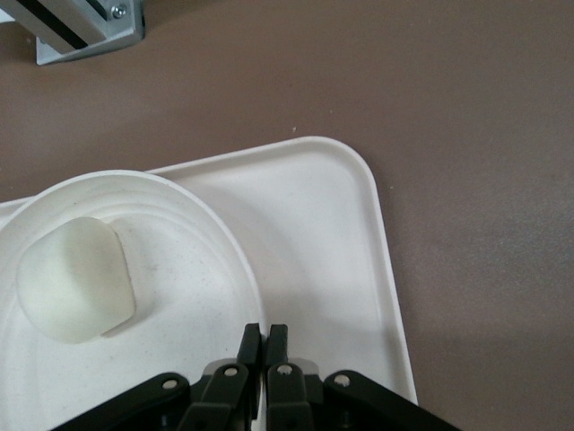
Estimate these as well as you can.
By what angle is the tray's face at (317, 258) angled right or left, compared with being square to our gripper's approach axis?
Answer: Left by 12°.
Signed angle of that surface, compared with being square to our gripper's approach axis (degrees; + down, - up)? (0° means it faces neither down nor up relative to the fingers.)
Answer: -18
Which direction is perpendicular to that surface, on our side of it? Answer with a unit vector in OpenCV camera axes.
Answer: (-0.20, -0.19, -0.96)
